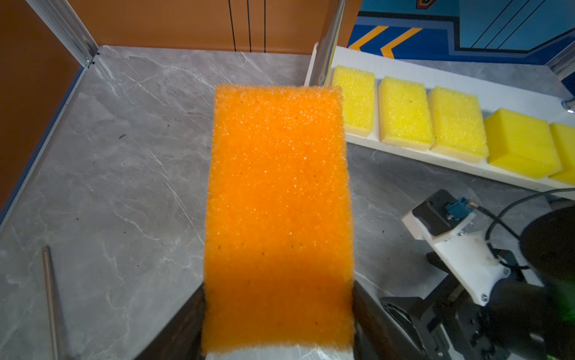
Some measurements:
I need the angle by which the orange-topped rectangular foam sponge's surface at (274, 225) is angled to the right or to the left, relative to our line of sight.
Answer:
To the right by 1°.
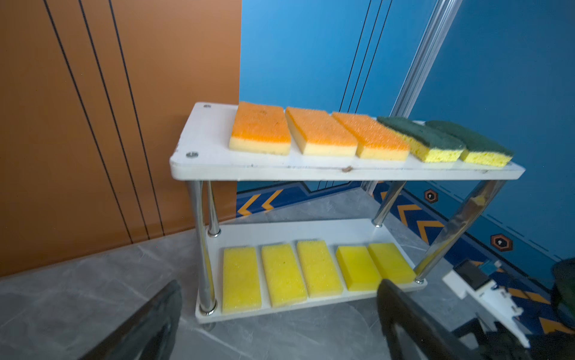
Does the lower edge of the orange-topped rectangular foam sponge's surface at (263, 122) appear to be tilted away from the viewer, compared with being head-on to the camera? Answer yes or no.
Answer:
No.
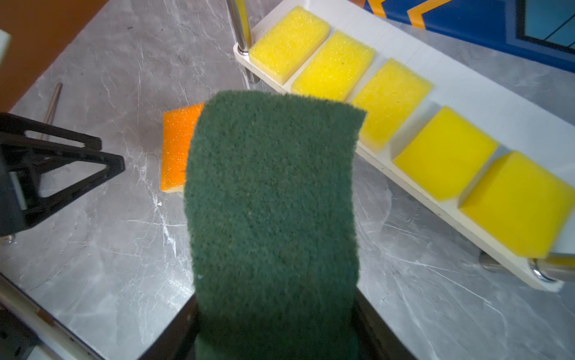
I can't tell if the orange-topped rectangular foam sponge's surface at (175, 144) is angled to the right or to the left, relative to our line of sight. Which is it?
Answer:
To the left.
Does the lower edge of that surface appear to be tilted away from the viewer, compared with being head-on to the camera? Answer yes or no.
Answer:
No.
